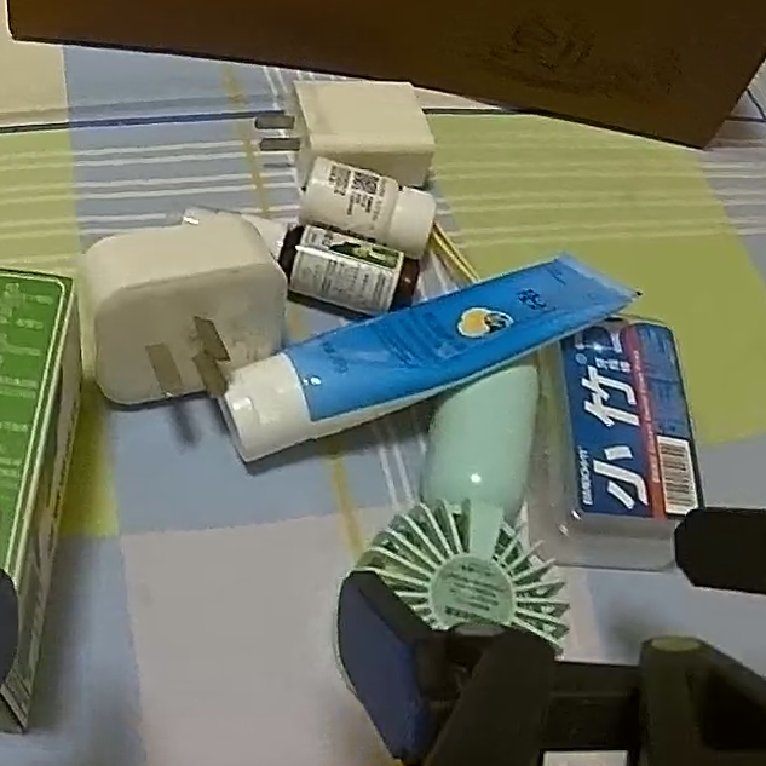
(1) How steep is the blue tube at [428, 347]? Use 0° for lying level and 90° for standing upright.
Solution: 3°.
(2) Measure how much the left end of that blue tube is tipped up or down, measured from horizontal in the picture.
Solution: 21° down.
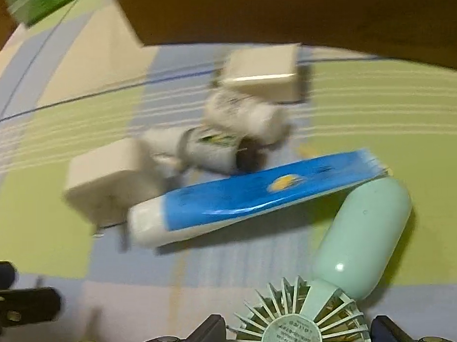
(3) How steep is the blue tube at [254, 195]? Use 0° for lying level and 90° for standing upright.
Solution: 0°.
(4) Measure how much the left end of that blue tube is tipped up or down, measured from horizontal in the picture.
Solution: 17° down.
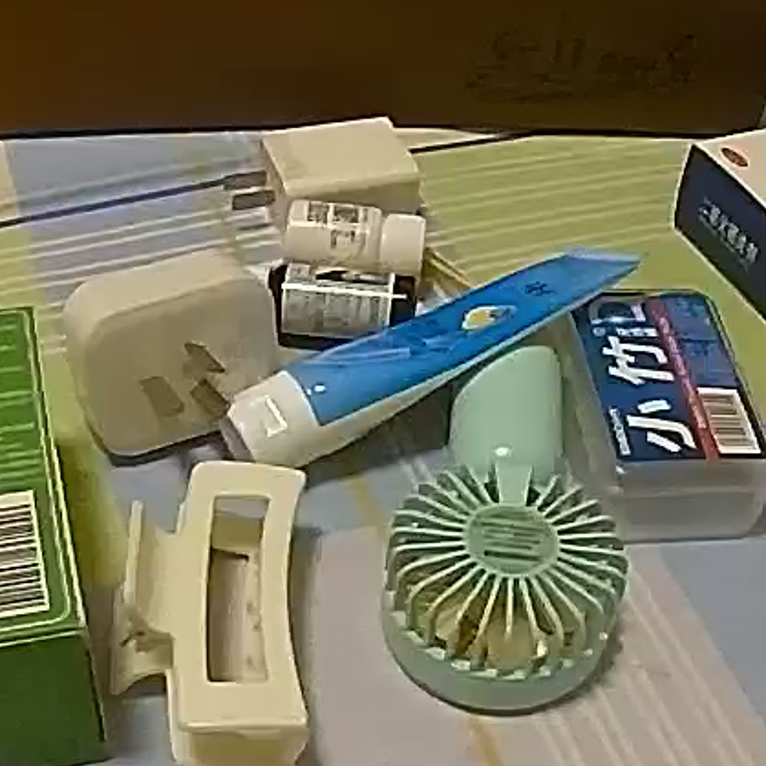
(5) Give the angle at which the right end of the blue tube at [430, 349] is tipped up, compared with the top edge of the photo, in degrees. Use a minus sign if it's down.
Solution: 27
